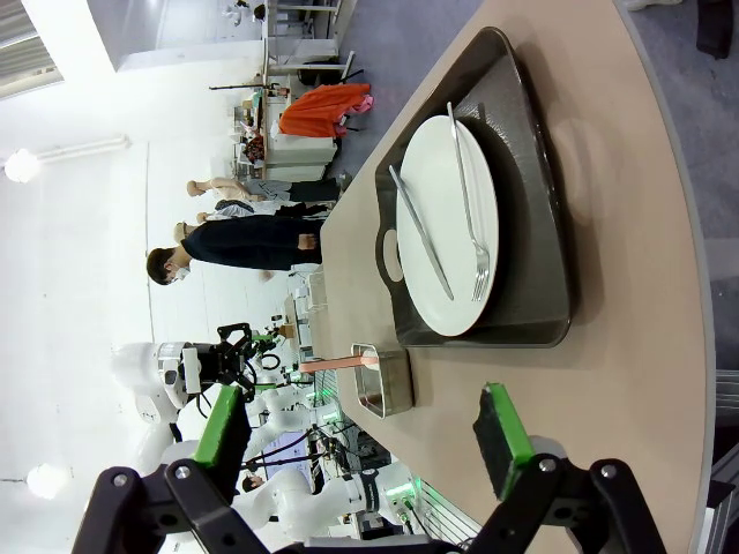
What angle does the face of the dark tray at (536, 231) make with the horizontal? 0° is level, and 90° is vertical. 5 degrees
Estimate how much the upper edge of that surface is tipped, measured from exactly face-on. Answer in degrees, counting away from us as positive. -3
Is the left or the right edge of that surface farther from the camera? left
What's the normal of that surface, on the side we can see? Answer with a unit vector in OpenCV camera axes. [-0.92, 0.10, -0.37]
